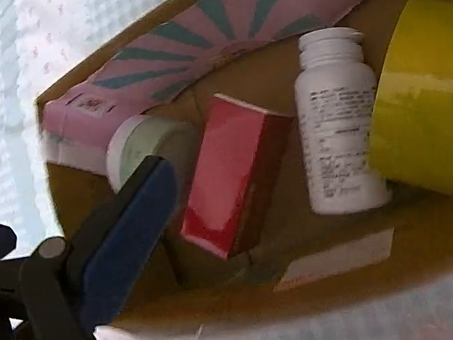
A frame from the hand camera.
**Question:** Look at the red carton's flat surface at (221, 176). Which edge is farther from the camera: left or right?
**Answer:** The left edge

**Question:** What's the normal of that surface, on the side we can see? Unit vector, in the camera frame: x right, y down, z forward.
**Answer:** x=-0.52, y=0.09, z=-0.85

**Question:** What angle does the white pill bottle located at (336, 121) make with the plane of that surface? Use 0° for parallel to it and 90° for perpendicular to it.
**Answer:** 5°

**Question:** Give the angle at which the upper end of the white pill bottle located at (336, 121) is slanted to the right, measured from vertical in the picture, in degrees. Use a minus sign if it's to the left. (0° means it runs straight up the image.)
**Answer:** -6

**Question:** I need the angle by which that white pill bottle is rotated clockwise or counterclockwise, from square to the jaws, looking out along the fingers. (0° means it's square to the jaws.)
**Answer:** 7° counterclockwise

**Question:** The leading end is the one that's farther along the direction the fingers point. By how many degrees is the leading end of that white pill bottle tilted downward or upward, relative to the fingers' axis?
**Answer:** 57° upward

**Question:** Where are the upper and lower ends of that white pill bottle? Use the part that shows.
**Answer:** (327, 28) and (346, 214)

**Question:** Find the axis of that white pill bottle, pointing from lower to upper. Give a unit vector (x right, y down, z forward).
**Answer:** x=-0.05, y=-1.00, z=0.03

